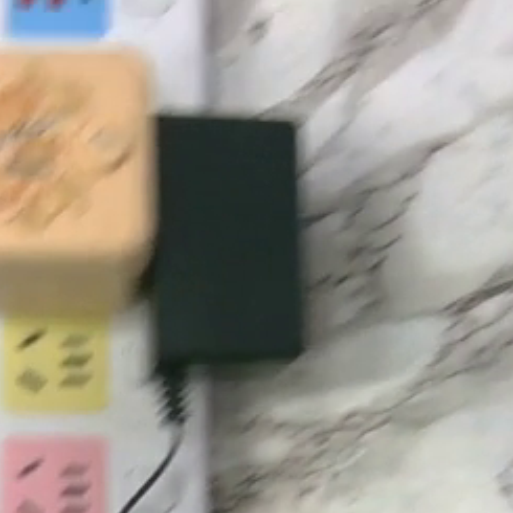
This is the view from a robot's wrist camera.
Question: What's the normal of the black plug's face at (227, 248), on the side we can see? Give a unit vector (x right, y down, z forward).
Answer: x=0.17, y=-0.34, z=-0.93

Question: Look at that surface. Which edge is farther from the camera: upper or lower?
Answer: upper

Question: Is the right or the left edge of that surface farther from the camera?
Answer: right

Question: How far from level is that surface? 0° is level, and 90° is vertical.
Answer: 34 degrees

